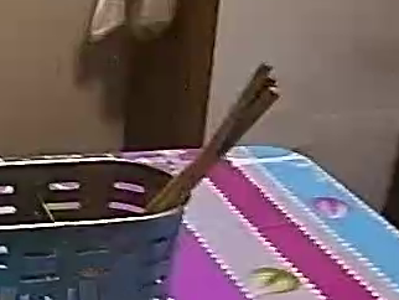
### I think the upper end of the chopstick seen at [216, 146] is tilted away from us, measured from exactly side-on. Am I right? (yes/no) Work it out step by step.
Ends: upper [279, 74]; lower [153, 216]
Axis, lower to upper (right, down, forward): (0.63, -0.71, -0.31)
Result: No.

